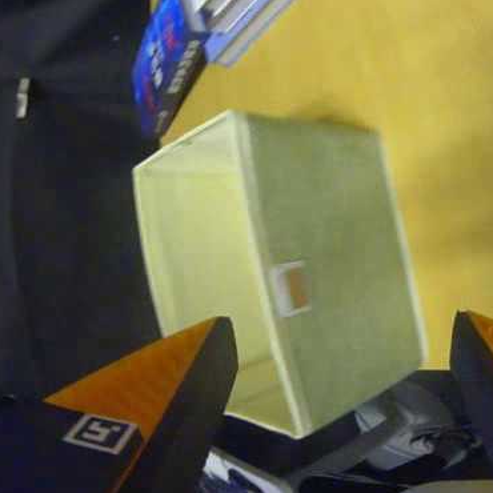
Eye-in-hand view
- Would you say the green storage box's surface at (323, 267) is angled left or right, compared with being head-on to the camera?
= right
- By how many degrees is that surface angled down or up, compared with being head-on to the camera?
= up by 2°
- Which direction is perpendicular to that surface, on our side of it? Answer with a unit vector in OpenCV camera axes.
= (0.62, -0.05, -0.78)
